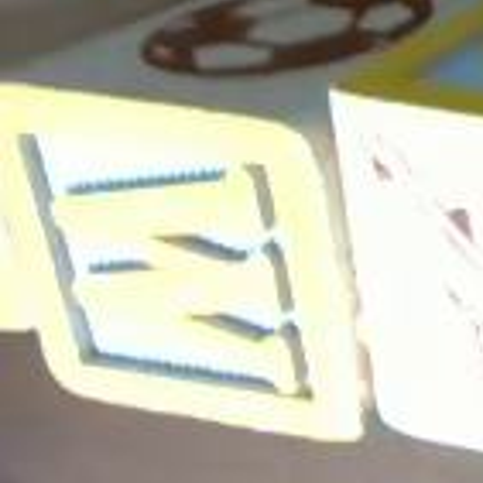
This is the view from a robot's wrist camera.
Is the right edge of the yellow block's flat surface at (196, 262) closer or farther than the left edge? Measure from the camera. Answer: Closer.
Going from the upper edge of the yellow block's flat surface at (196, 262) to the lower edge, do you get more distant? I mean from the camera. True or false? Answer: True.
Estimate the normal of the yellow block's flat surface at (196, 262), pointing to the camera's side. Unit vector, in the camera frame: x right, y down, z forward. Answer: [-0.66, 0.47, -0.58]
